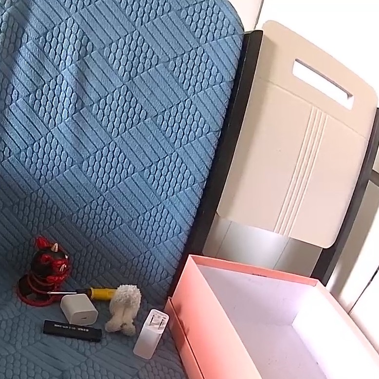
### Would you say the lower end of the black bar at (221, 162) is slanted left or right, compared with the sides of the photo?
left

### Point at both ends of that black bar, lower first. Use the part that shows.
(174, 297) and (257, 29)

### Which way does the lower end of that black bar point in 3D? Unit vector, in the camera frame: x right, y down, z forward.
(-0.31, 0.94, 0.16)

